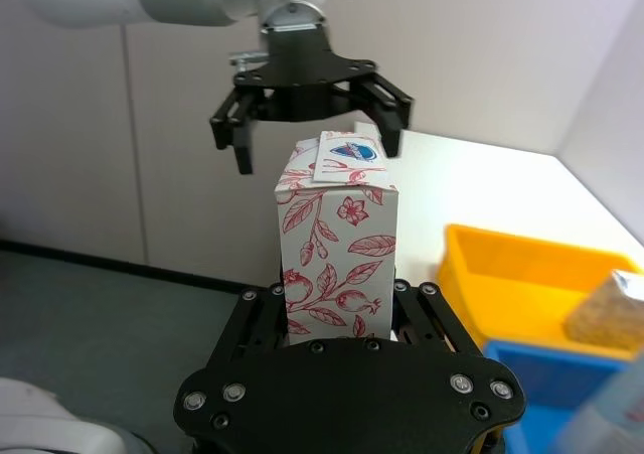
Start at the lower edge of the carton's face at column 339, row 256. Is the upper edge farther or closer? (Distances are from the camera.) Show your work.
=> Normal (right, down, forward): [-0.02, 0.47, -0.88]
Result: Closer.
